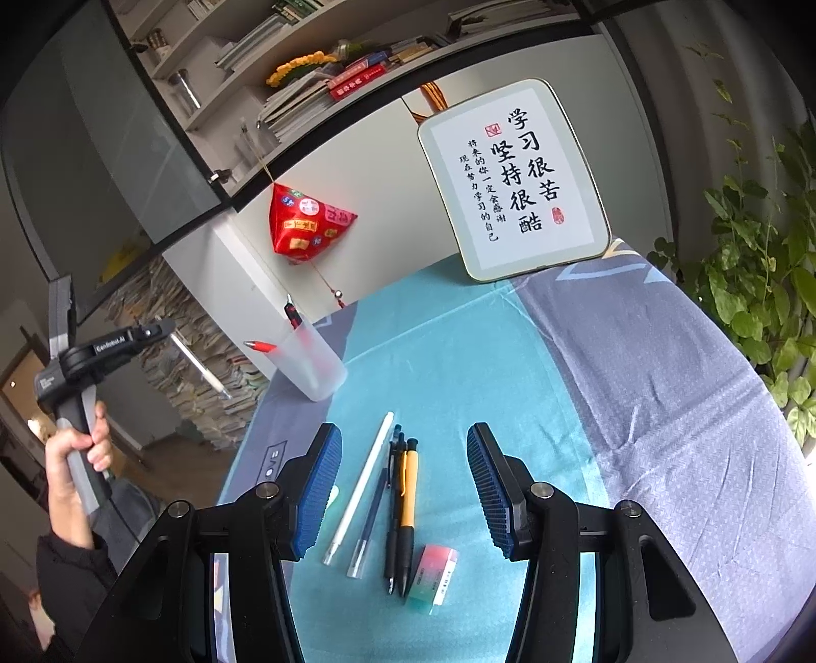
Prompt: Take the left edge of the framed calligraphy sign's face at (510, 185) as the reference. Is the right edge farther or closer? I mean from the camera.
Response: closer

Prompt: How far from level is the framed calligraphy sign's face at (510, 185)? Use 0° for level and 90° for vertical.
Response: 65 deg

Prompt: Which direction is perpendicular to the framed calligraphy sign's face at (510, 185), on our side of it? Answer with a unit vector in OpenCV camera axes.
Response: [-0.51, 0.29, -0.81]

